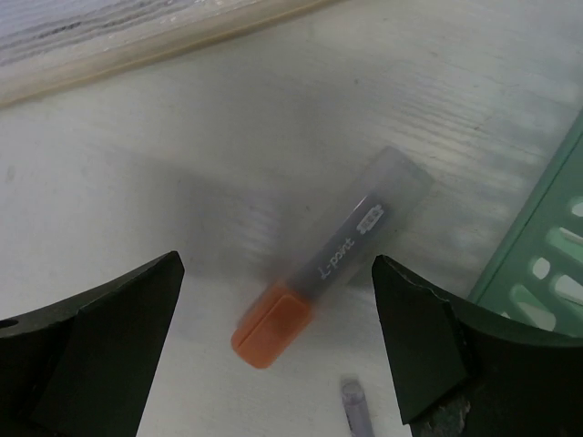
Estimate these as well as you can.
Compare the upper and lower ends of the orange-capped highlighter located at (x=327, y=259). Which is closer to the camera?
The upper end.

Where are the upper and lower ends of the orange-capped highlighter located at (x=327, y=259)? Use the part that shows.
(x=411, y=161) and (x=241, y=357)

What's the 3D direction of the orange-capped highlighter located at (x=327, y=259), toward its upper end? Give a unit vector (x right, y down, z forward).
(0.63, -0.76, -0.16)

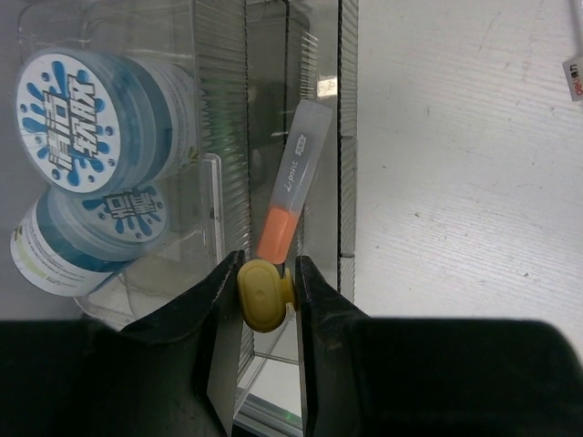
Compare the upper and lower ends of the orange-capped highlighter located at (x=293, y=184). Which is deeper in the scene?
The lower end.

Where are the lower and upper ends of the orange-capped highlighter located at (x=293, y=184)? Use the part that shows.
(x=269, y=262) and (x=318, y=103)

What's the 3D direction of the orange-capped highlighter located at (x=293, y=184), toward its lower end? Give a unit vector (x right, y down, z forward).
(-0.28, 0.90, 0.34)

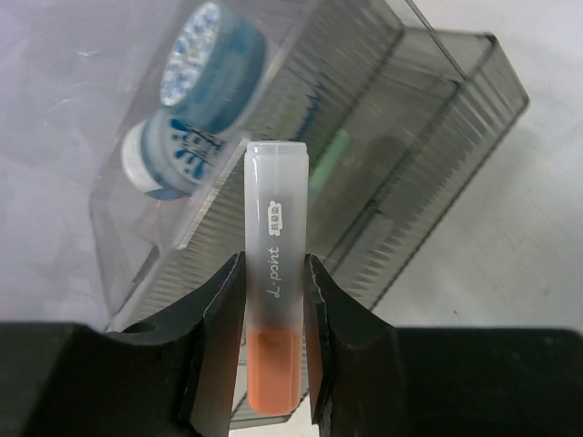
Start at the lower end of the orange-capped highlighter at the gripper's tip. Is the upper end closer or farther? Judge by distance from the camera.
Closer.

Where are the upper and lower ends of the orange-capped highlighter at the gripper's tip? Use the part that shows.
(x=273, y=141) and (x=274, y=414)

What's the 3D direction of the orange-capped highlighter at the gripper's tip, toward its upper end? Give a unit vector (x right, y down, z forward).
(0.01, -0.98, -0.17)

